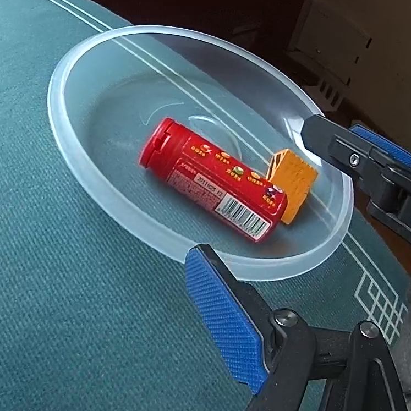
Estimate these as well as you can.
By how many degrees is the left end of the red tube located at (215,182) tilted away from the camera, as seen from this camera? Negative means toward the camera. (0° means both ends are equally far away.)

-1

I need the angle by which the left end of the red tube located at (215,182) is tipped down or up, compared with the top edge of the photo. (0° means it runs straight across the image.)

35 degrees up

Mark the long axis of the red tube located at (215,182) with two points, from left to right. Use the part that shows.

(148,138) and (279,228)

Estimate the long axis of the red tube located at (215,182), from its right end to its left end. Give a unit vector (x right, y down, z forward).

(-0.82, -0.57, -0.03)

